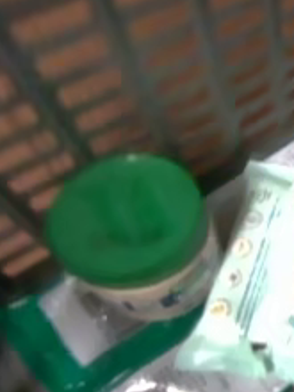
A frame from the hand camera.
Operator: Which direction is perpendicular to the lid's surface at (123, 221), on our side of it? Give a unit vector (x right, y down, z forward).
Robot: (-0.21, -0.36, -0.91)
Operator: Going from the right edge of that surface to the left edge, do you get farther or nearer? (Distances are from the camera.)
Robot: farther
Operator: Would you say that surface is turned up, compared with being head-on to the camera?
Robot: yes
